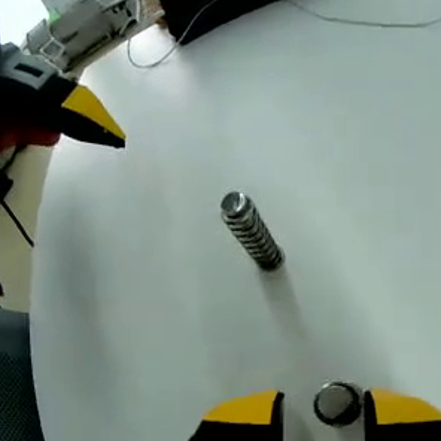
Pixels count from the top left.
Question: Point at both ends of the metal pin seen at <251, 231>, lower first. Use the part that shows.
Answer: <276, 268> and <227, 194>

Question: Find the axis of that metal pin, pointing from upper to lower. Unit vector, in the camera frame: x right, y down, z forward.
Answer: [0.41, 0.53, 0.74]

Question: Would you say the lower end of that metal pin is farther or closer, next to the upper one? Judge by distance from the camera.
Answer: Farther.

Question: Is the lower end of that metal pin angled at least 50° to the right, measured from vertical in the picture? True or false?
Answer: False.

